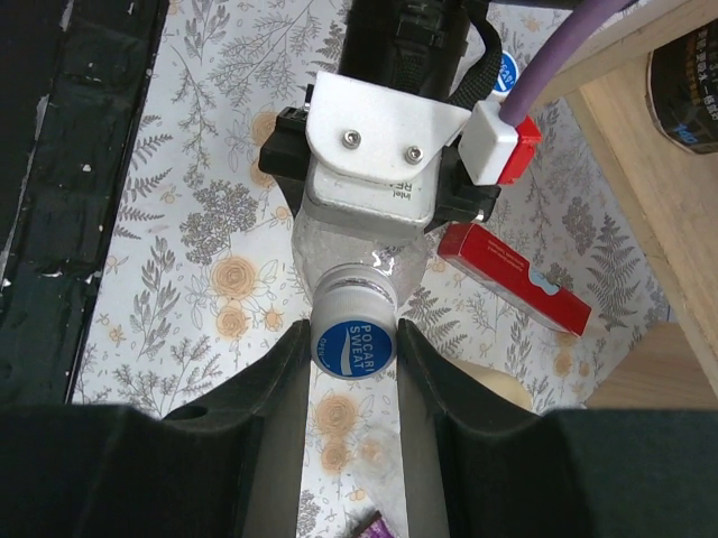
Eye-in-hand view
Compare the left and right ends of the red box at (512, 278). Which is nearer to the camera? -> Left
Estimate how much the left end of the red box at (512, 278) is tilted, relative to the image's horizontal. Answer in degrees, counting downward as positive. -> -36
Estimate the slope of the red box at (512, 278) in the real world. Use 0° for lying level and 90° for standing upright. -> 1°
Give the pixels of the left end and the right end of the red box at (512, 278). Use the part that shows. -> (446, 230) and (585, 331)
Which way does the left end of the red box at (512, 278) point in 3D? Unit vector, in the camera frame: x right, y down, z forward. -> x=-0.81, y=-0.52, z=-0.27
